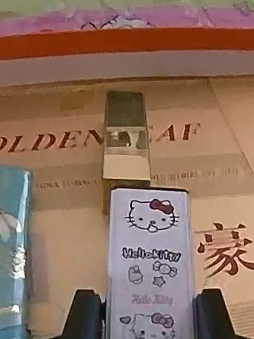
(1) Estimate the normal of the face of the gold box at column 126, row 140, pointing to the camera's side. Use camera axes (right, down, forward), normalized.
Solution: x=0.07, y=-0.71, z=-0.70
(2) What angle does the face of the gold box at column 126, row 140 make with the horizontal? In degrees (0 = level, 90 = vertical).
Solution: 4 degrees
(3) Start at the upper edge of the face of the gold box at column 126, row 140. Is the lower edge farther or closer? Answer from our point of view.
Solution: closer
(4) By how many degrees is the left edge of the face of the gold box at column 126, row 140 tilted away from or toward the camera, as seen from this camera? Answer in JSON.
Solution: {"direction": "toward", "degrees": 6}
